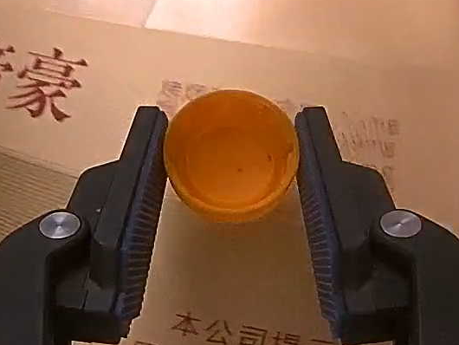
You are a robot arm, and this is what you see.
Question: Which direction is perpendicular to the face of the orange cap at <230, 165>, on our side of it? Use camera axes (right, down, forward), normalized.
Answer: (-0.04, 0.03, -1.00)

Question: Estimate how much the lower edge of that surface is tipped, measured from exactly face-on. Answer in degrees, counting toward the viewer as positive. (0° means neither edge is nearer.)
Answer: -1

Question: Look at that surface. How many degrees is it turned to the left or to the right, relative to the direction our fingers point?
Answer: 2° left

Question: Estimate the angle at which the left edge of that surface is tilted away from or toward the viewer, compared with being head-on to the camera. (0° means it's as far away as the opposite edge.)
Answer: 2° away

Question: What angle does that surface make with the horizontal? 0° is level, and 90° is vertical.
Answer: 19°

